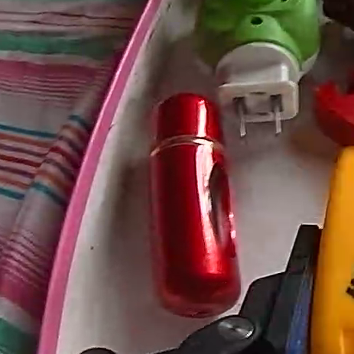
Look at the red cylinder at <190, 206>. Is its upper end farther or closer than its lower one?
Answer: farther
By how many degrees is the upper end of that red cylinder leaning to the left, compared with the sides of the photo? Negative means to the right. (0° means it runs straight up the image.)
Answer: 4
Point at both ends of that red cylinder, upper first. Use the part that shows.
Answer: <186, 93> and <201, 318>
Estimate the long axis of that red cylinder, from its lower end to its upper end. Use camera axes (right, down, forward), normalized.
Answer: [-0.02, -0.86, 0.50]
